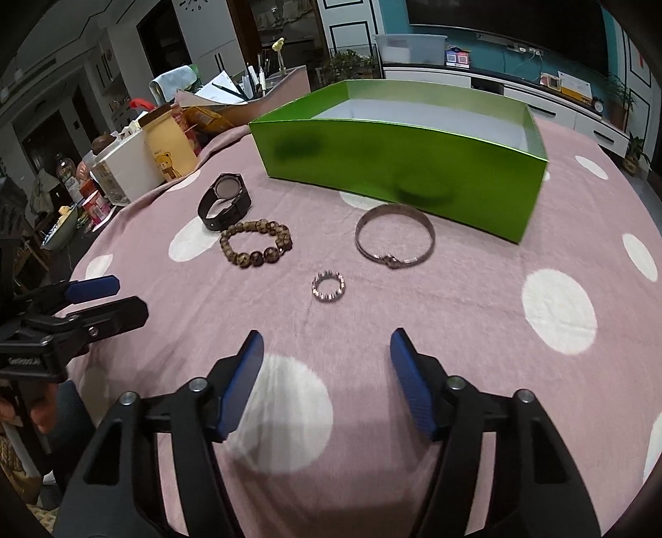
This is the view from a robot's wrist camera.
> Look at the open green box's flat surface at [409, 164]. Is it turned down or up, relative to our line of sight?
down
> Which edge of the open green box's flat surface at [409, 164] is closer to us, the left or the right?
right
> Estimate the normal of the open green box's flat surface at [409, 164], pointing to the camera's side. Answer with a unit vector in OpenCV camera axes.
x=-0.55, y=0.71, z=-0.44
